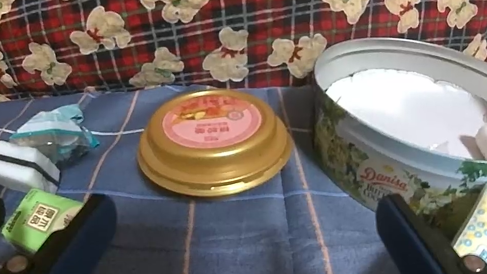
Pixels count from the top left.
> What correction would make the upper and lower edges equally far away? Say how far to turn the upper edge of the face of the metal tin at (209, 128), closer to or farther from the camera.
Turn it 56 degrees closer to the camera
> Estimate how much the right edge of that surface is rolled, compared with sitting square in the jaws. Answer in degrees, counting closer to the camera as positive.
1
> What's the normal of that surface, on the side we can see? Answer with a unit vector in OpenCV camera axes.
x=-0.01, y=-0.81, z=-0.59
